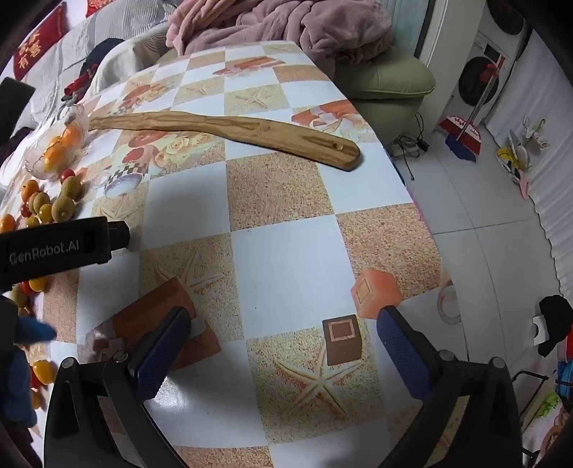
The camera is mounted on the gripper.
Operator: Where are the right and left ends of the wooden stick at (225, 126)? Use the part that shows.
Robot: (360, 158) and (89, 124)
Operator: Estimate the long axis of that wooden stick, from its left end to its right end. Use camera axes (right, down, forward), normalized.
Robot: (0.93, 0.32, -0.15)
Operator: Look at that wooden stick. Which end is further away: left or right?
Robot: The left end.
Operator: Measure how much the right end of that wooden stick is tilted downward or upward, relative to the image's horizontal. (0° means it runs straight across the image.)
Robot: Downward by 7°.
